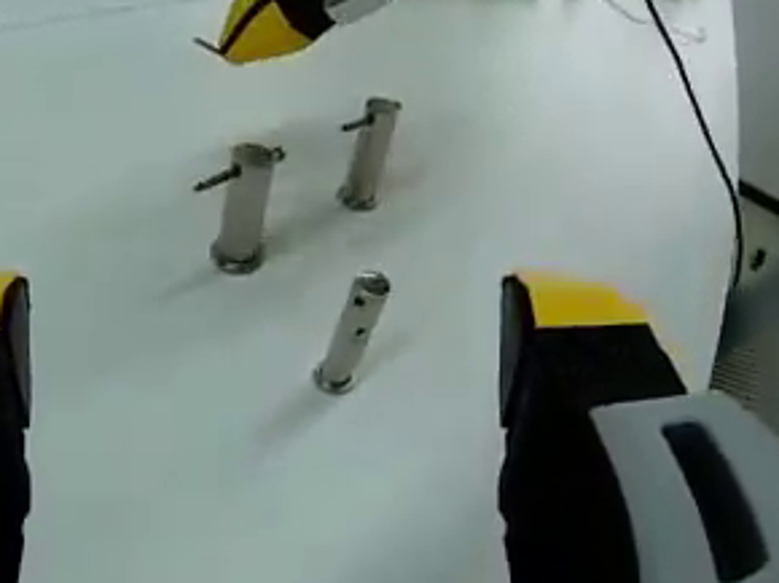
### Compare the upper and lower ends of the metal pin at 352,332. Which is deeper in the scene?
Lower.

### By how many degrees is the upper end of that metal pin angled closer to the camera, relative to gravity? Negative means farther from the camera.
-1

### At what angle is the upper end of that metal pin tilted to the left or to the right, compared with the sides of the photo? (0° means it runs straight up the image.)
23° right.

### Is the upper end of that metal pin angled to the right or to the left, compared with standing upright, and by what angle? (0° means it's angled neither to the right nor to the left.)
0°.

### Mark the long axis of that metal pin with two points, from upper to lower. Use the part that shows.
376,271 and 327,391

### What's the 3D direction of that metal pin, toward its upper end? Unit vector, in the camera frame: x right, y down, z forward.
x=0.26, y=-0.67, z=-0.69

